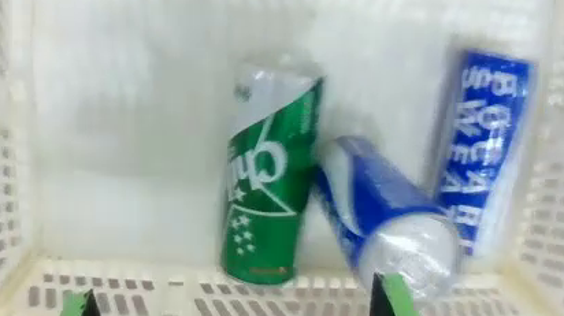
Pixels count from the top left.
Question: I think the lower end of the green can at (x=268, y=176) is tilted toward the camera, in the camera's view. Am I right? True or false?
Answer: False.

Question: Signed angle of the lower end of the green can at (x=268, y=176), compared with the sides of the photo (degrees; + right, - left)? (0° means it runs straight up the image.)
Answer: -9

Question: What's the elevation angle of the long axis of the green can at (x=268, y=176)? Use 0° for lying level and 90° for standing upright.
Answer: 3°.

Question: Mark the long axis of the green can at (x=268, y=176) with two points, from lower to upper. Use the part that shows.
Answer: (x=250, y=283) and (x=284, y=68)

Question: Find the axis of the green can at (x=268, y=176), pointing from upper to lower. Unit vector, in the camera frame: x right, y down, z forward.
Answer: [-0.15, 0.93, 0.34]

